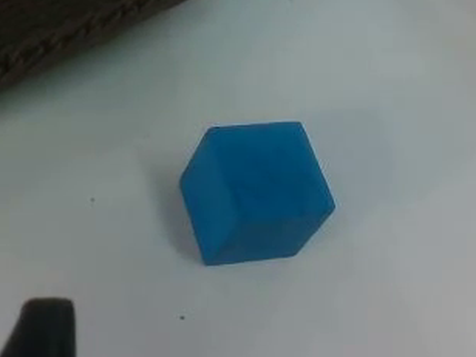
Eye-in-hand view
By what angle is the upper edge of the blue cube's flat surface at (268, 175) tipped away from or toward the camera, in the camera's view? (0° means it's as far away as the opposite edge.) 33 degrees away
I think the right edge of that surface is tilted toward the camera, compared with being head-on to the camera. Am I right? no
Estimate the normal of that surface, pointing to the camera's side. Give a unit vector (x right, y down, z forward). x=0.33, y=-0.51, z=-0.80
